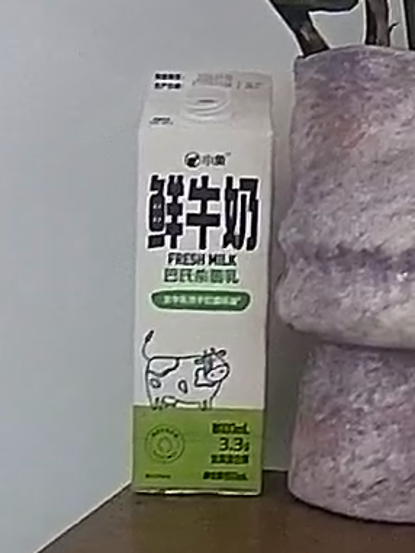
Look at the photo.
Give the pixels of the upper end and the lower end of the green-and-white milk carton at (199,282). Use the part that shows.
(197,71) and (202,494)
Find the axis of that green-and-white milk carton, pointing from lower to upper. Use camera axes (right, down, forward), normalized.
(-0.01, -1.00, -0.04)
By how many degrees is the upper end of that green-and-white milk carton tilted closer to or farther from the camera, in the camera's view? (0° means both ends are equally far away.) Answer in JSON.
{"direction": "closer", "degrees": 3}
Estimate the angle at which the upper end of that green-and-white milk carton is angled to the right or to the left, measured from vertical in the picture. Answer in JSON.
{"direction": "left", "degrees": 1}
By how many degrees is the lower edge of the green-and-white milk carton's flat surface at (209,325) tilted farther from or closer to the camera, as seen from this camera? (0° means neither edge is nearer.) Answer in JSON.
{"direction": "farther", "degrees": 5}
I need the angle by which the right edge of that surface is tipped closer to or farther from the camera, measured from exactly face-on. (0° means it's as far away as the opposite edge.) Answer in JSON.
{"direction": "closer", "degrees": 4}
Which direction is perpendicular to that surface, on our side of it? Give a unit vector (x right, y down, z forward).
(-0.06, 0.05, -1.00)
